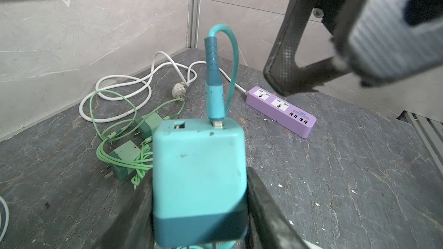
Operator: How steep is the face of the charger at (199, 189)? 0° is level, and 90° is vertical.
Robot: 57 degrees
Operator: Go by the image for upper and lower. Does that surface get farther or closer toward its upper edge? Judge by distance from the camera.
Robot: closer
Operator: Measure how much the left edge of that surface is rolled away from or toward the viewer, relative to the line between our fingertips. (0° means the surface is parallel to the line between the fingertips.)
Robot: 4 degrees toward the viewer
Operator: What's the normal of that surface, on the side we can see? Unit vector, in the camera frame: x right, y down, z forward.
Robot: (0.18, 0.20, -0.96)
